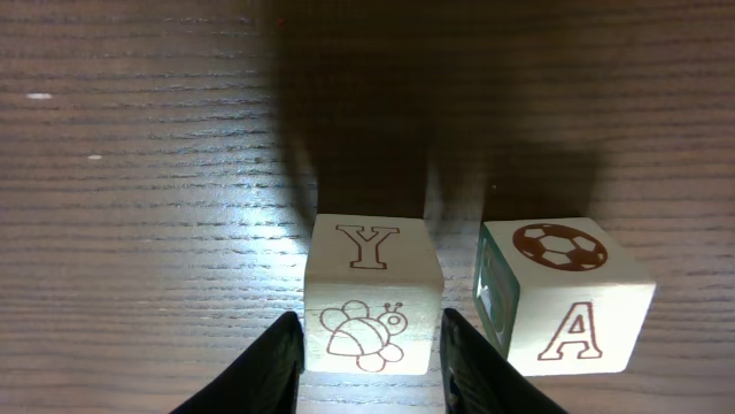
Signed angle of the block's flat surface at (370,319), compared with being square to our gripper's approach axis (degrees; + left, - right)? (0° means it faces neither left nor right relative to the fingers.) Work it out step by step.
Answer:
Normal (right, down, forward): x=0.03, y=0.39, z=-0.92
Fingers: x=0.00, y=-0.42, z=0.91
Result: -2
